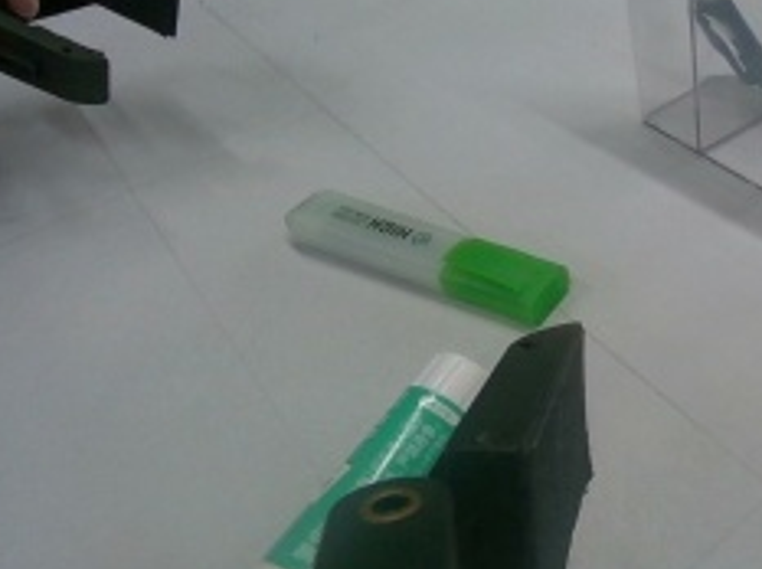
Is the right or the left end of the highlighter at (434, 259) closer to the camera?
right
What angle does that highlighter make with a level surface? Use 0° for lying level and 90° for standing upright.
0 deg
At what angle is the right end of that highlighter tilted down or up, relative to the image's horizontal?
19 deg down
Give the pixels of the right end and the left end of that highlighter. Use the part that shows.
(562, 304) and (289, 209)
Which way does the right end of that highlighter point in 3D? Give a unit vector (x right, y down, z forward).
x=0.68, y=0.27, z=-0.68
